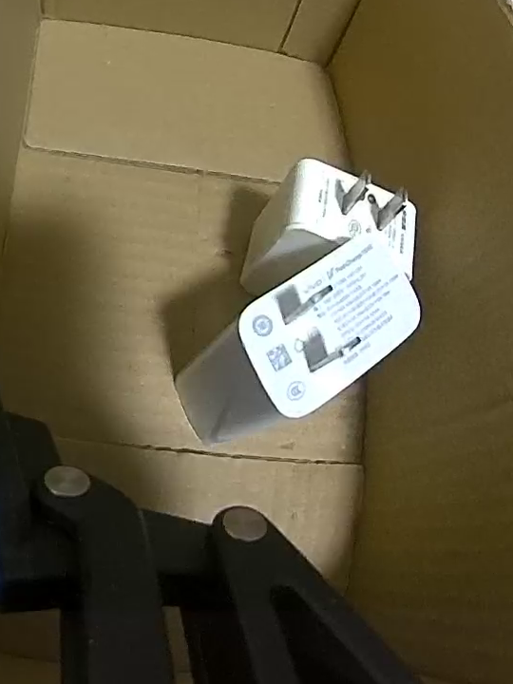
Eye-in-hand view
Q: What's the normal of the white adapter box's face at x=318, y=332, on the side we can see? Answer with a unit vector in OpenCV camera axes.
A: [0.32, -0.30, -0.90]
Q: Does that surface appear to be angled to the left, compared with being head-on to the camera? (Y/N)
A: N
